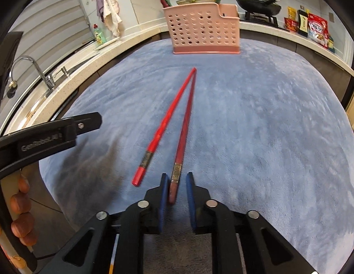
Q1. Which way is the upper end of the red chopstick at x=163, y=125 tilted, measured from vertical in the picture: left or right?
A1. right

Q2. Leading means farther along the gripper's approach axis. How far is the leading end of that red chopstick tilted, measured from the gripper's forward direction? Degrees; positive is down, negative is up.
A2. -44

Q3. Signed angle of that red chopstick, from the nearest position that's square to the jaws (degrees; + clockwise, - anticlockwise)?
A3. 26

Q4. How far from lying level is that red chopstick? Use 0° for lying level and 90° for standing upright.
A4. 1°

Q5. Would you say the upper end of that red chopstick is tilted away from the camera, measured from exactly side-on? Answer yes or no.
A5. yes

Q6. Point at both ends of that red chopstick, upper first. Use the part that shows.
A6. x=194, y=67 and x=134, y=185

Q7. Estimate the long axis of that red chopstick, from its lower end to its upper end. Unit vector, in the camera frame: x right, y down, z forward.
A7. x=0.32, y=-0.78, z=0.54

